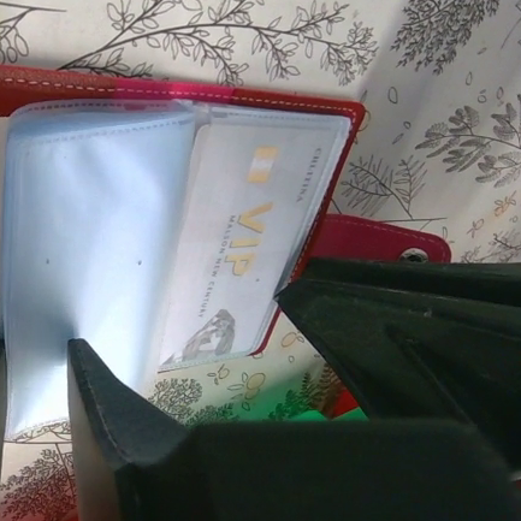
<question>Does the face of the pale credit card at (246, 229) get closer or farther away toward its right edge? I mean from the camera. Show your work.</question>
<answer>Normal (right, down, forward): (0.66, 0.44, -0.61)
Result: farther away</answer>
